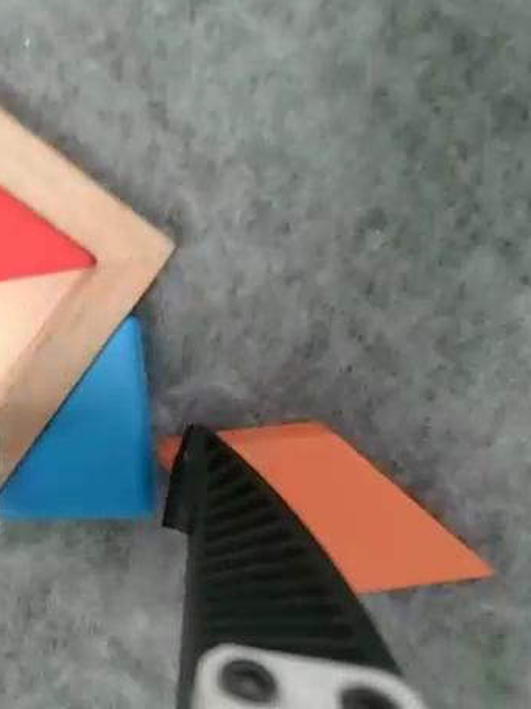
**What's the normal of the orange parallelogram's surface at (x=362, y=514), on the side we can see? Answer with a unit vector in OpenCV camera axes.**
x=0.34, y=0.23, z=-0.91

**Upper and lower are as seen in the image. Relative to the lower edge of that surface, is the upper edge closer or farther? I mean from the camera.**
closer

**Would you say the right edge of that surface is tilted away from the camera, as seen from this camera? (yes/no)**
yes

